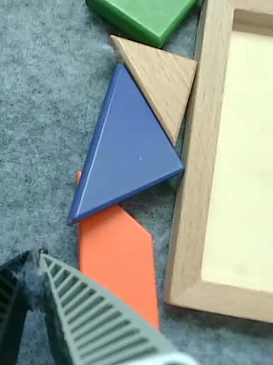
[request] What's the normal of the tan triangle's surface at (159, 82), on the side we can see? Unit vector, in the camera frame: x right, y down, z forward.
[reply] (0.21, -0.17, -0.96)
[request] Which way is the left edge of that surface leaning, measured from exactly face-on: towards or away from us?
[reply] Towards us
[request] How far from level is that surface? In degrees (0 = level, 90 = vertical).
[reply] 2 degrees
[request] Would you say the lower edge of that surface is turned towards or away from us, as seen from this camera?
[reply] Towards us
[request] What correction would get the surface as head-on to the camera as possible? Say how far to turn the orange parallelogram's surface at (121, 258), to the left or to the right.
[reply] Turn it to the left by 11 degrees
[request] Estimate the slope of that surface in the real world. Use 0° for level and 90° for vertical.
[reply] 8 degrees
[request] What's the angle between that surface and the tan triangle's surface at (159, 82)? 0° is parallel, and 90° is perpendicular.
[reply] 8 degrees
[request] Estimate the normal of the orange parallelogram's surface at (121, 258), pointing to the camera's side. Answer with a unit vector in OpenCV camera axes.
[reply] (0.23, -0.31, -0.92)
